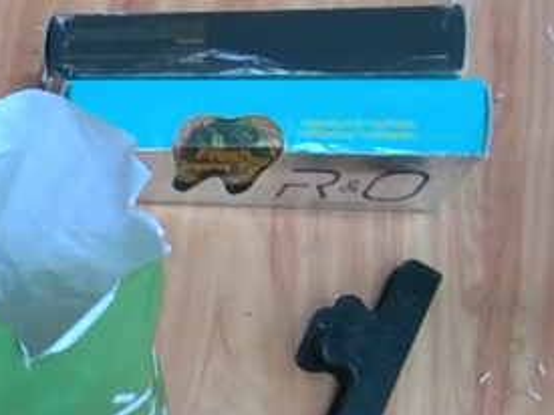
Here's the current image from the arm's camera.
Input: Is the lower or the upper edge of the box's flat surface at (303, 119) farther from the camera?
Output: the upper edge
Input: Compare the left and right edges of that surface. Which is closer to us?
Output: the left edge
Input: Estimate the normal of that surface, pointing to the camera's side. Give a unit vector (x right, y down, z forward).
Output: (0.27, -0.45, -0.85)
